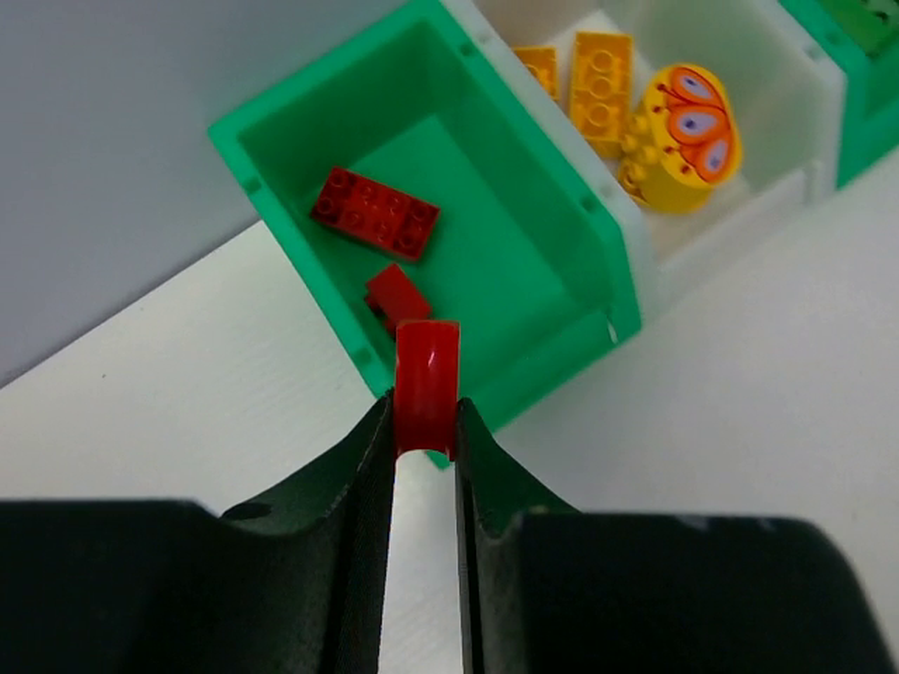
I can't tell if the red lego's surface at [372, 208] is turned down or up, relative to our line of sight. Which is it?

up

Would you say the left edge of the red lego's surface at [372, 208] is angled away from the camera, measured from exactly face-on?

yes

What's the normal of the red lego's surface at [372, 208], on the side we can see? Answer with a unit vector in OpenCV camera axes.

(-0.09, -0.15, -0.99)

